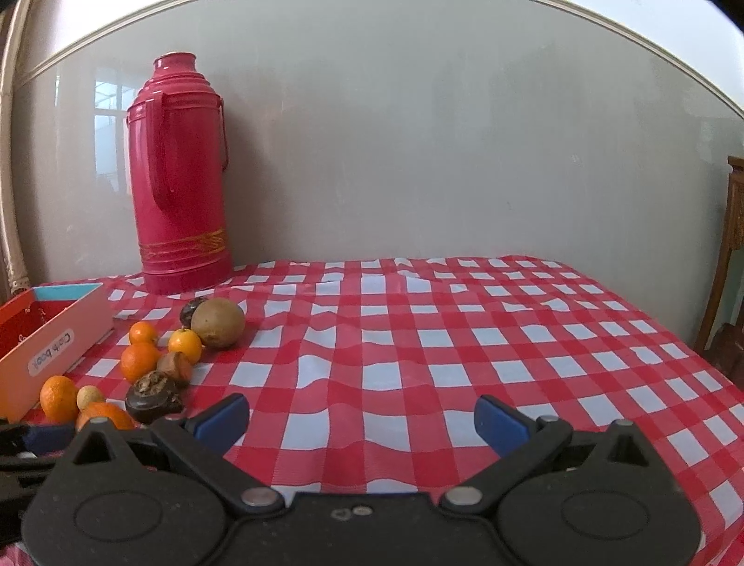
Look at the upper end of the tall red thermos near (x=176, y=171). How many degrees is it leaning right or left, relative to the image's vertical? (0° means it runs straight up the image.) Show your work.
Ends: upper (x=175, y=52); lower (x=192, y=291)
Result: 4° left
